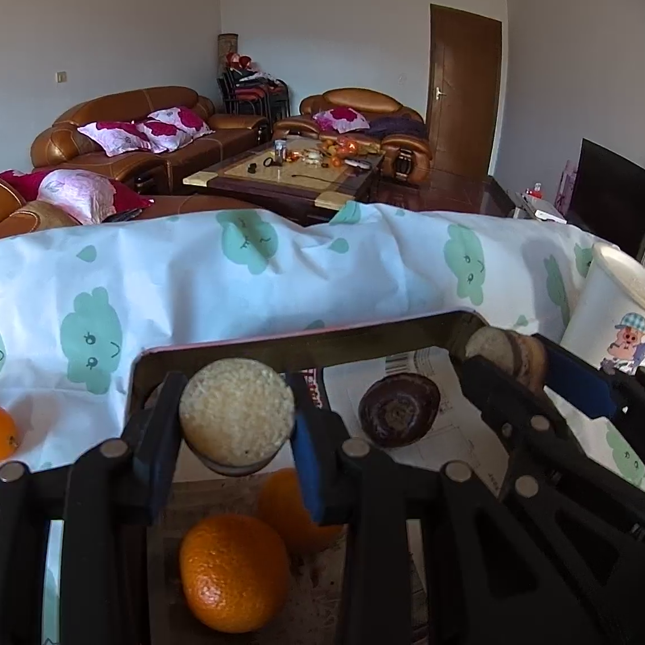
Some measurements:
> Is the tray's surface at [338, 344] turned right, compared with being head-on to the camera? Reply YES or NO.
YES
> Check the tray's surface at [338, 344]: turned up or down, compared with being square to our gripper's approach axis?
down
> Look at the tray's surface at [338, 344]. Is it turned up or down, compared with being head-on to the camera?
down
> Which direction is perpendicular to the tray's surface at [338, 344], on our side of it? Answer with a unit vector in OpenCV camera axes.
[0.31, 0.72, -0.62]
